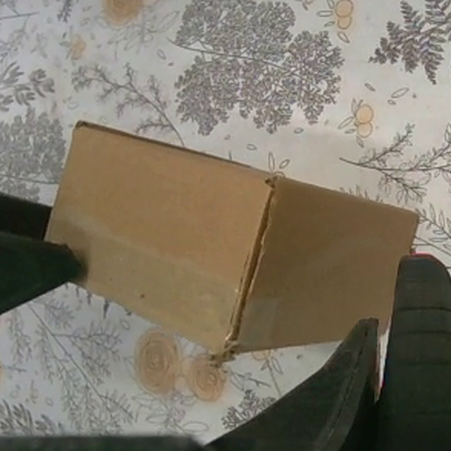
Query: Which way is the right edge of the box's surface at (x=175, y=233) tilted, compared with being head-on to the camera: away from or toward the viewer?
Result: toward
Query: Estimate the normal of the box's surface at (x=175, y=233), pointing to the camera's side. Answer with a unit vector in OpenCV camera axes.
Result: x=-0.69, y=-0.12, z=-0.72
